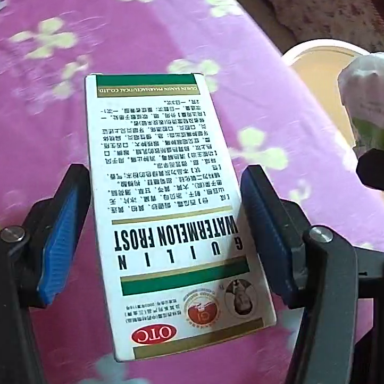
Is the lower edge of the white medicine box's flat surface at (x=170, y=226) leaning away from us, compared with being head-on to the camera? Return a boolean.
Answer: False
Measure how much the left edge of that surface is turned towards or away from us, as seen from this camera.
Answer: 13° towards.
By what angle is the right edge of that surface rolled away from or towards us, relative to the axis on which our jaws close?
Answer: 10° away.
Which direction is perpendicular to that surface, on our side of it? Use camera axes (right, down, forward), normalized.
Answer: (0.27, -0.34, -0.90)
